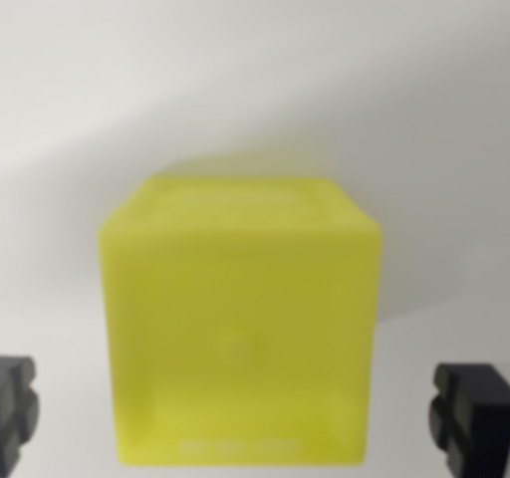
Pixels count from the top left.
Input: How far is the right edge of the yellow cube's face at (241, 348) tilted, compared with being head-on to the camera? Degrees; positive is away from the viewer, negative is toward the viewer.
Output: 1
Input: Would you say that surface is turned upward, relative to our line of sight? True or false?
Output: False
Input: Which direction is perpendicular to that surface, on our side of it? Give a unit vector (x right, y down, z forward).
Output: (0.04, 0.30, -0.95)
